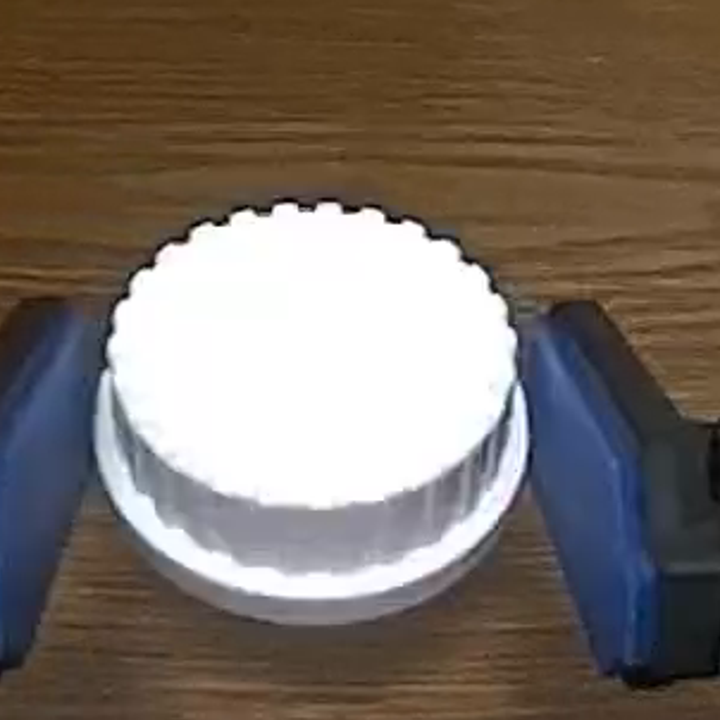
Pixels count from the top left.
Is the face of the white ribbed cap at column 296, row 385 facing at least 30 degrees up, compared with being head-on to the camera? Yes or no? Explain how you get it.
Normal (right, down, forward): x=0.03, y=-0.64, z=-0.77
Result: Yes
